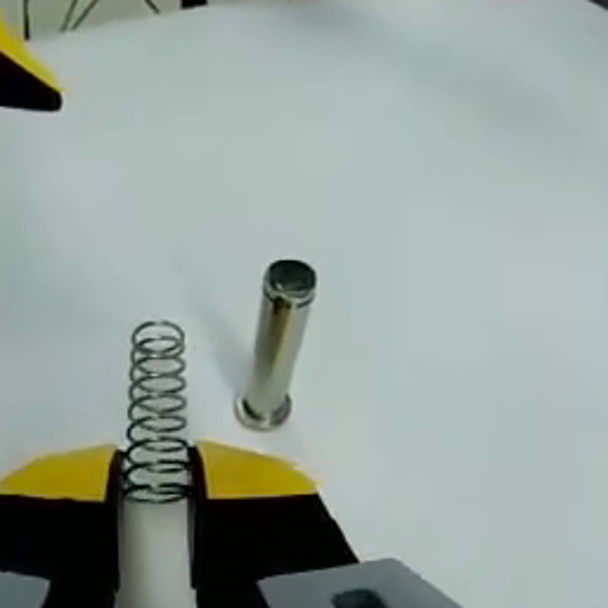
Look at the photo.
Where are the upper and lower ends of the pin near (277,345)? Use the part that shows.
(293,260) and (258,429)
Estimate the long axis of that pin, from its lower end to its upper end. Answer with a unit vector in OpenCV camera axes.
(0.14, -0.64, -0.75)
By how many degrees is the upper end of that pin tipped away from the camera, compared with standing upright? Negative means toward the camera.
0
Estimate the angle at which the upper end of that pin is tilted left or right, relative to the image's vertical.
Right by 12°
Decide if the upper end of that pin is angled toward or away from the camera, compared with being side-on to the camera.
Toward
